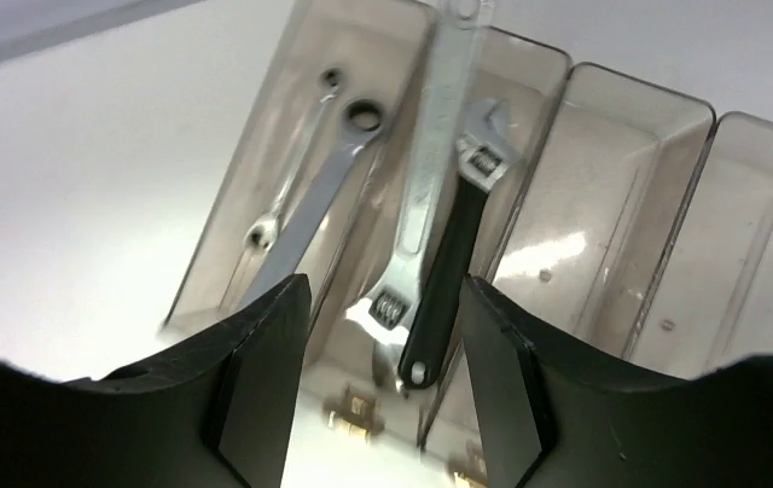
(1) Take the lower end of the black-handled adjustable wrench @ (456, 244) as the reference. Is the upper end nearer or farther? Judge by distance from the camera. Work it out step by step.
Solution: Ends: upper (499, 99); lower (412, 390)
Axis, lower to upper (right, down, forward): x=0.31, y=-0.94, z=0.13
Result: Farther
